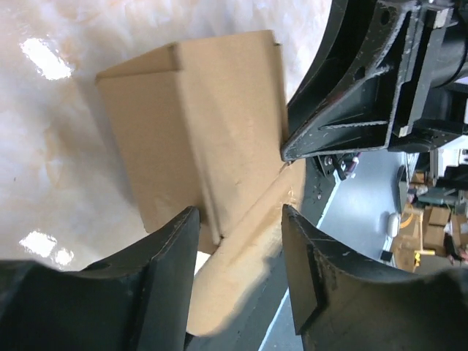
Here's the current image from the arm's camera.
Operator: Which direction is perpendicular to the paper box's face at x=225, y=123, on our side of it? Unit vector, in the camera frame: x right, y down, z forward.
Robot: [0.82, 0.07, -0.57]
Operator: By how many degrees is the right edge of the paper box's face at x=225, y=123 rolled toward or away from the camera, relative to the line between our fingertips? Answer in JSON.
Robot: {"direction": "away", "degrees": 57}
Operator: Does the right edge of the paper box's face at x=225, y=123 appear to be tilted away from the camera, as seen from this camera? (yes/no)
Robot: yes
